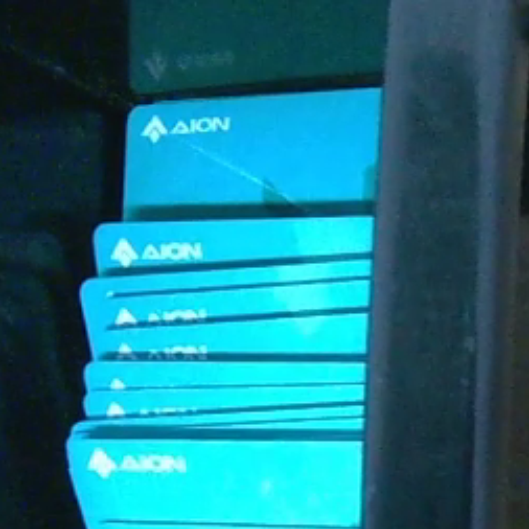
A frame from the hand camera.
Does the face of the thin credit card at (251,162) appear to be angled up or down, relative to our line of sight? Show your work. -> Normal (right, down, forward): x=-0.52, y=-0.30, z=-0.80
Result: up
